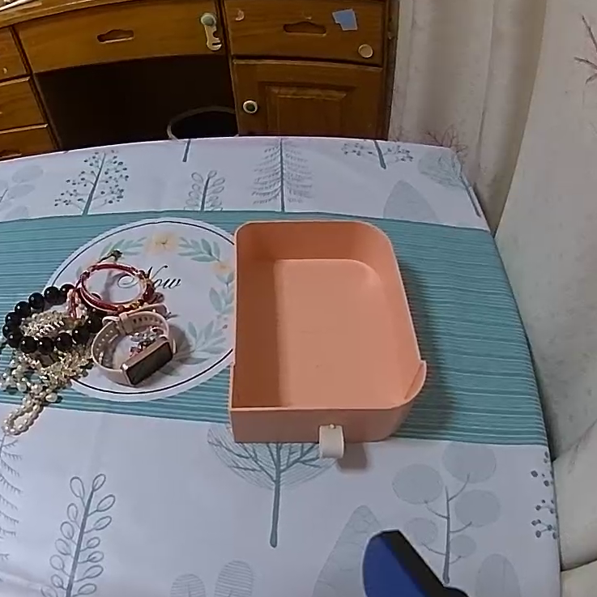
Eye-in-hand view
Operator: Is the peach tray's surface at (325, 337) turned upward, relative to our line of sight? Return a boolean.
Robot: true
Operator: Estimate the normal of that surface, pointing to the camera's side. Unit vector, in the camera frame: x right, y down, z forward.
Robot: (0.05, -0.64, -0.77)
